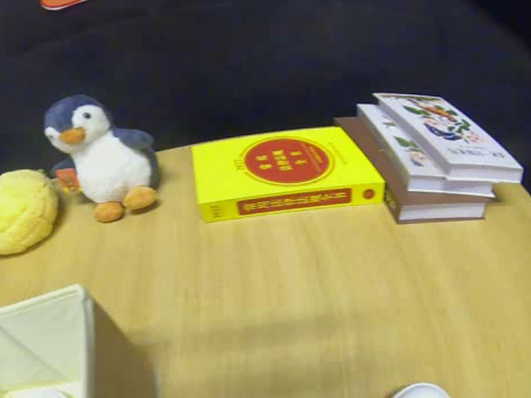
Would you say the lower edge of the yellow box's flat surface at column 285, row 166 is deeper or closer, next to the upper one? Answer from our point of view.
Closer
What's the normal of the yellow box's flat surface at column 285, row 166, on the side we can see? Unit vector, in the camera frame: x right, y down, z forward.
x=-0.11, y=-0.77, z=-0.62
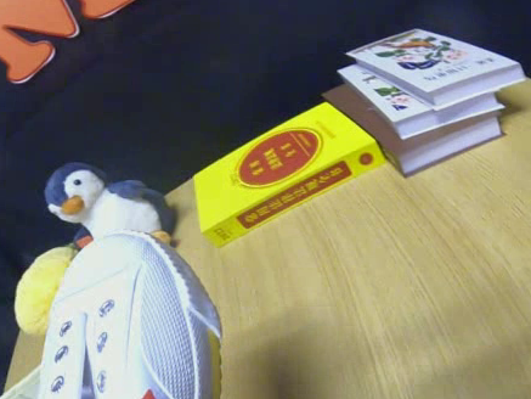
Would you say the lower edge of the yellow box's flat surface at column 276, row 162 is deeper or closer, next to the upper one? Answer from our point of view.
Closer
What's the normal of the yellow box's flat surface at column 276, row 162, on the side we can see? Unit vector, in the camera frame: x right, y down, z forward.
x=-0.50, y=-0.68, z=-0.54
